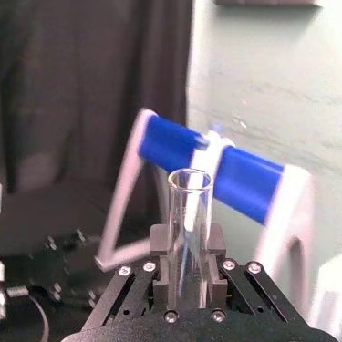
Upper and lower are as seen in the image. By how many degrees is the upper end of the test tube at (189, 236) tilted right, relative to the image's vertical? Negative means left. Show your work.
Ends: upper (191, 169); lower (186, 310)
Result: 2
